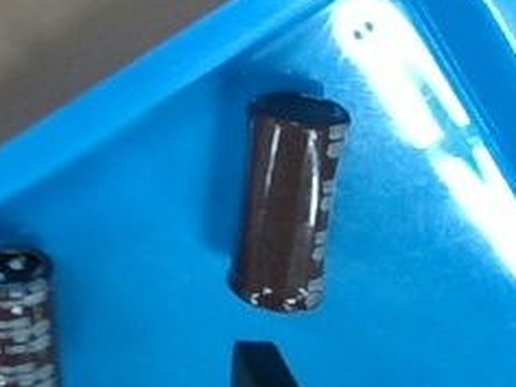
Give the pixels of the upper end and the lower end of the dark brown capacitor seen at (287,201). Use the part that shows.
(301,94) and (272,310)

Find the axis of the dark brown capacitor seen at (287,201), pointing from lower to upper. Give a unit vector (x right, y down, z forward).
(0.13, -0.90, -0.41)

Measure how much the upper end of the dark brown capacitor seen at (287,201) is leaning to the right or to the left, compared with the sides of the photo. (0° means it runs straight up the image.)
right by 8°

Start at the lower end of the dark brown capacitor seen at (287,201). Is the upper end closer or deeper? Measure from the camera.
closer

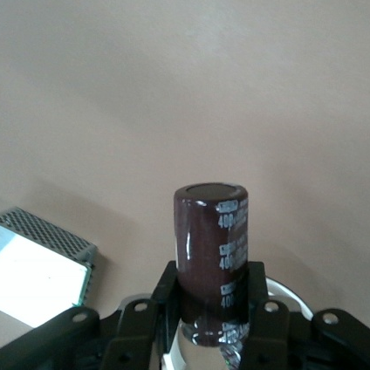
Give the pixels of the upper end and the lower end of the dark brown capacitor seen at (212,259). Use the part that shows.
(212,183) and (212,345)

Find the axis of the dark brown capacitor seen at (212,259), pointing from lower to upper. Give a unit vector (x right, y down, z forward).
(-0.02, -0.98, -0.20)

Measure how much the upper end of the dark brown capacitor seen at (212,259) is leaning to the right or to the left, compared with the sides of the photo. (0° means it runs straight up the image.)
0°

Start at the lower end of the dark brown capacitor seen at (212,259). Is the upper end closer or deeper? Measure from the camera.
closer

